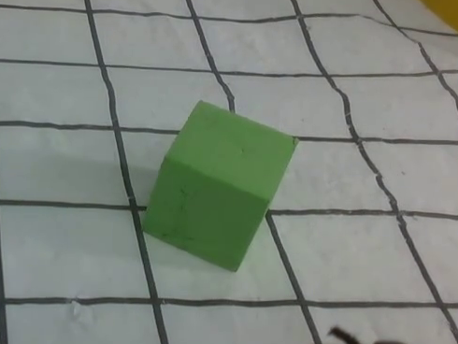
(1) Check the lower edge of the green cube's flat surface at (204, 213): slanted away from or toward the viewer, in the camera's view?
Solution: Away
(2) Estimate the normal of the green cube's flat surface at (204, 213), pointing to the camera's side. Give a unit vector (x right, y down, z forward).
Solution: x=-0.29, y=0.55, z=-0.79
